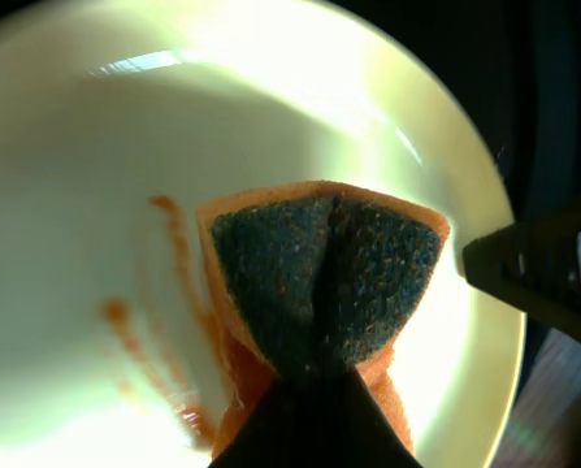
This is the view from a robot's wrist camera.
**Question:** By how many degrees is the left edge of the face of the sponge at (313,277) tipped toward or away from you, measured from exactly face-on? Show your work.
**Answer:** Normal (right, down, forward): (0.00, -0.12, -0.99)
Result: 3° toward

